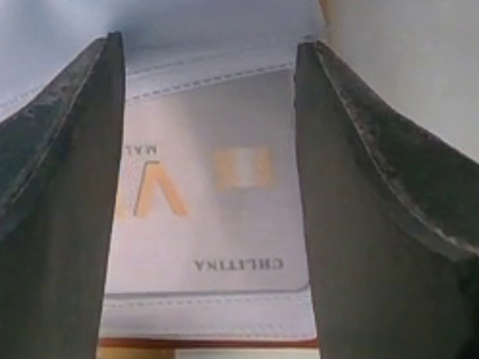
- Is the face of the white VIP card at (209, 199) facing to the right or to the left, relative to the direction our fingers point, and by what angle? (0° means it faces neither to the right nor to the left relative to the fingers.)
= 2° to the right
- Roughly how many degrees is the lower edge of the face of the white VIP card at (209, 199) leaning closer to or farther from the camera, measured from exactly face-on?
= 40° farther from the camera
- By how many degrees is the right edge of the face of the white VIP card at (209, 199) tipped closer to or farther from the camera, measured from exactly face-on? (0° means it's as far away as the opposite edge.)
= 2° farther from the camera
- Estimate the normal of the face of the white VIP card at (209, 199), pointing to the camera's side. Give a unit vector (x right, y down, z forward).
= (0.06, 0.63, -0.78)
